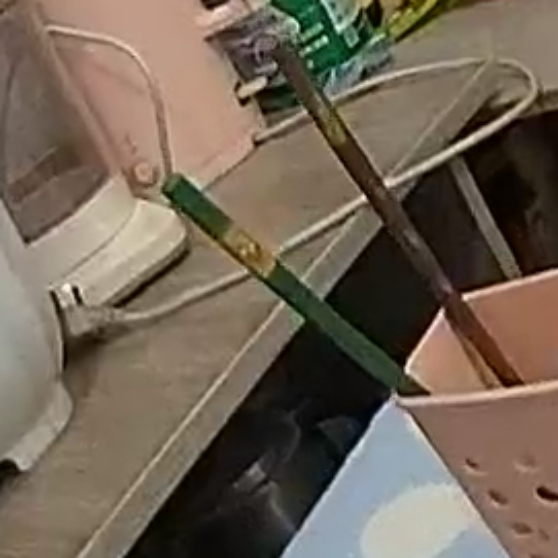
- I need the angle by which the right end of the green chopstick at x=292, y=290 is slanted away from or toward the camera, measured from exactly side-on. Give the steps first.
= Ends: right x=421, y=398; left x=166, y=178
Axis, left to right (right, down, forward): (0.70, 0.58, 0.42)
Result: 26° away
